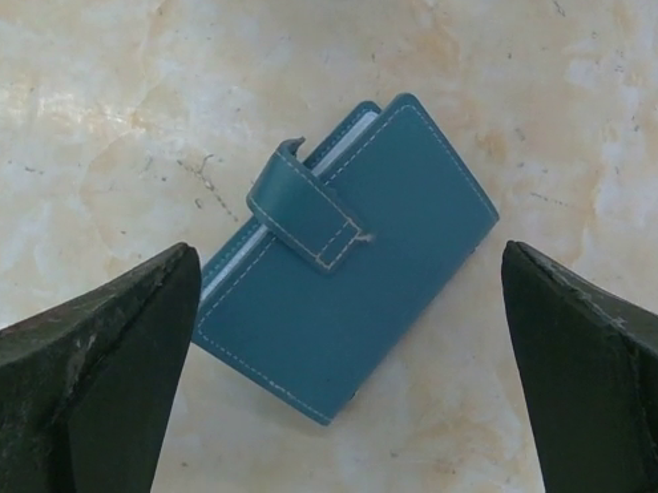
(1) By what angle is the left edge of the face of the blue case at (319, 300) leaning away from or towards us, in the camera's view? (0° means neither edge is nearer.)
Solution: 21° towards
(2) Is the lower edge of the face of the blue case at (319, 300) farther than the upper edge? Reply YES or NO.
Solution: YES
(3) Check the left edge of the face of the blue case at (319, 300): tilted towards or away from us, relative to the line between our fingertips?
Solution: towards
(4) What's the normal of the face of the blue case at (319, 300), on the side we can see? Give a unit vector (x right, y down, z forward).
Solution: [0.32, 0.43, -0.84]
